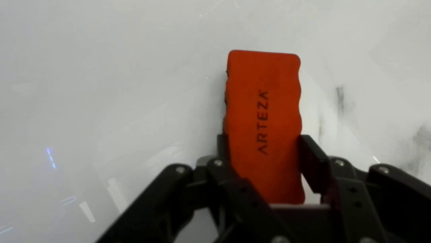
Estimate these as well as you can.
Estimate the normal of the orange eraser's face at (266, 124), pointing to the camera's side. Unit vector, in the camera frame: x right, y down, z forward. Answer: x=0.06, y=-0.23, z=-0.97
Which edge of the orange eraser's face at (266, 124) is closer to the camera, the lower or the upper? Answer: Lower.
